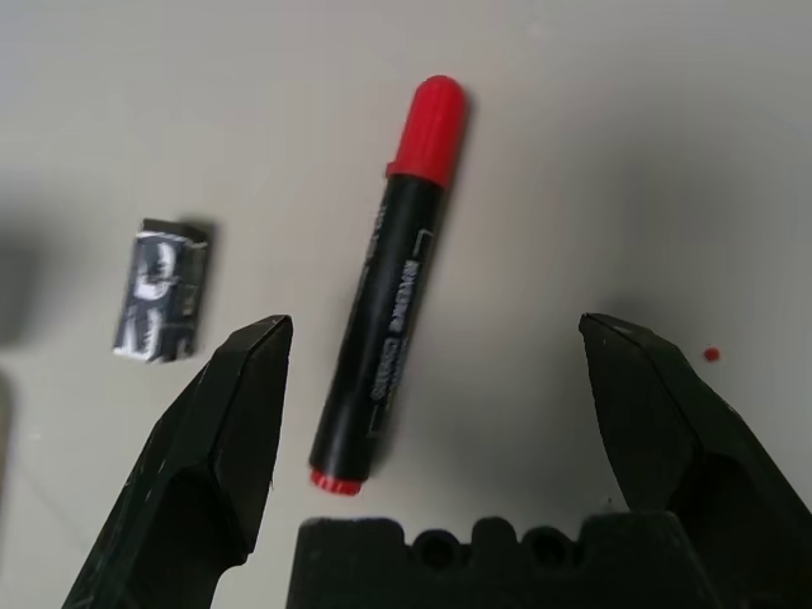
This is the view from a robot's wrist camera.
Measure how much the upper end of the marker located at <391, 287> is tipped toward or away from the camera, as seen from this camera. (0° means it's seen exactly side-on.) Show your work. Ends: upper <447, 76>; lower <335, 494>
Axis, lower to upper (right, down, forward): x=0.26, y=-0.97, z=0.01
Result: away by 2 degrees
